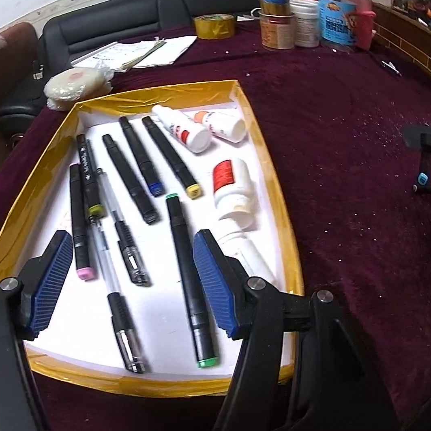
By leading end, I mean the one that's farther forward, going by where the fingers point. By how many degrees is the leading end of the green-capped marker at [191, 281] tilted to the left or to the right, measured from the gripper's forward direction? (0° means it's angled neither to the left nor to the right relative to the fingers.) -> 5 deg to the left
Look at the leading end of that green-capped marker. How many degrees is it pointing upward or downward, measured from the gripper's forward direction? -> 27 deg upward
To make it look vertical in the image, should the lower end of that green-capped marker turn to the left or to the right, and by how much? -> Turn it 13 deg to the left
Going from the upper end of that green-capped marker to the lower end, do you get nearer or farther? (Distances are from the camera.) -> Nearer
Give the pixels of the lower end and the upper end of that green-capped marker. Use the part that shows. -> [208, 367] and [170, 194]
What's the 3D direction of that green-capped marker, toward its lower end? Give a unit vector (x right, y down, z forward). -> x=0.30, y=0.79, z=-0.53
